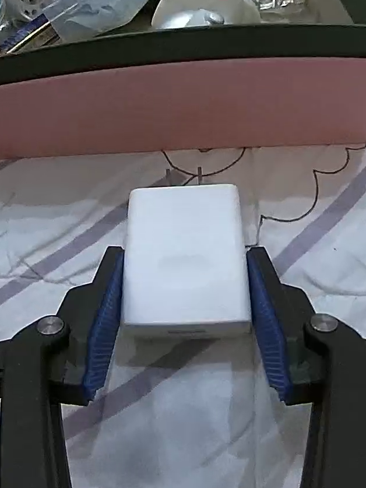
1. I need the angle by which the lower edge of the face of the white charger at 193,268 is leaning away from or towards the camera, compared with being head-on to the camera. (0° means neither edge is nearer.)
24° towards the camera
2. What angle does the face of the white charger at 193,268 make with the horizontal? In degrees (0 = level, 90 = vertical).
4°
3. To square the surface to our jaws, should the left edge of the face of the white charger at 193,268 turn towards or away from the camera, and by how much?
turn it 9° towards the camera
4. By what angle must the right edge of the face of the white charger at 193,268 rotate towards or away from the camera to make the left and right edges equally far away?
turn it 8° away from the camera
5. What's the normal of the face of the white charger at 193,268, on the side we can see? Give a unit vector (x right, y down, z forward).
x=-0.15, y=-0.47, z=-0.87
